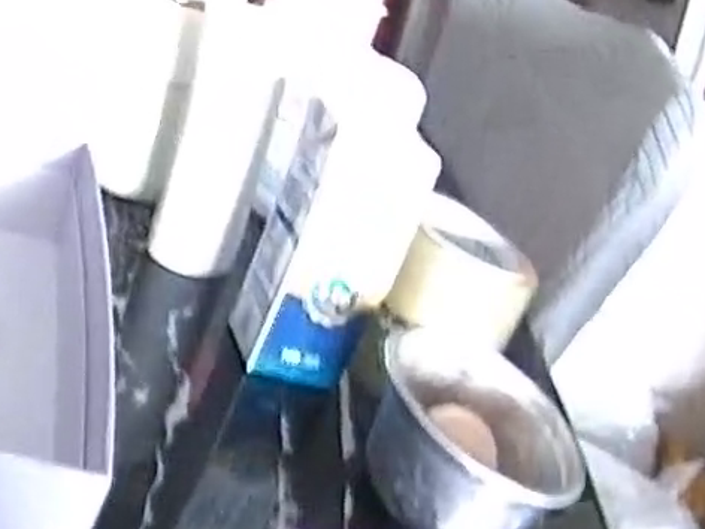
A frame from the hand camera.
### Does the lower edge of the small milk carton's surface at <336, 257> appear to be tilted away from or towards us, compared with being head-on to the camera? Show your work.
Normal (right, down, forward): (0.31, 0.50, -0.81)
Result: Away from us

